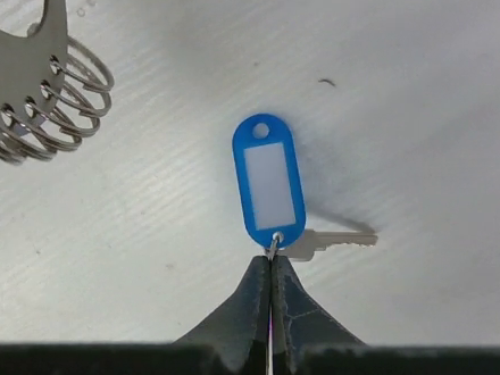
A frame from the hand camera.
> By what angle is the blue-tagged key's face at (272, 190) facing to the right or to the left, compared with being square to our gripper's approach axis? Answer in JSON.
{"direction": "right", "degrees": 5}
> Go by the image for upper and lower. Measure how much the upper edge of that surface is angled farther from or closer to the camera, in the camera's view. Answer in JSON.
{"direction": "closer", "degrees": 5}
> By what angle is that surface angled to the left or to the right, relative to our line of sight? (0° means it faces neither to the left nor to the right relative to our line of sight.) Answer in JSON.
{"direction": "right", "degrees": 4}
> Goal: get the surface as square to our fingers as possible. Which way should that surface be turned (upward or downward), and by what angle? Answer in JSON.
{"turn": "down", "degrees": 43}
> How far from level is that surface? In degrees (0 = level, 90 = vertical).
19 degrees.
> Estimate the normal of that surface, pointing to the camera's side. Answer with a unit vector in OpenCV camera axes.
[0.01, 0.07, -1.00]
